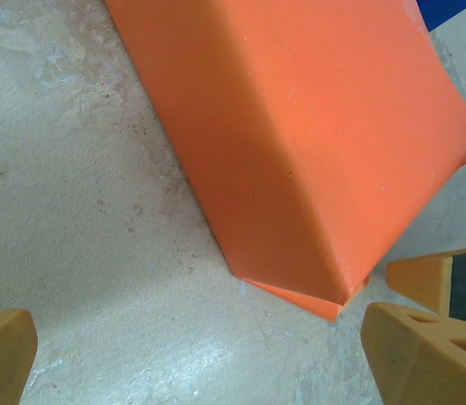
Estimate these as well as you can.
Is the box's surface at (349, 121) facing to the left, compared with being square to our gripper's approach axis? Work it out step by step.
Normal (right, down, forward): [0.59, -0.14, -0.80]
Fingers: [-0.10, -0.44, 0.89]
Result: no
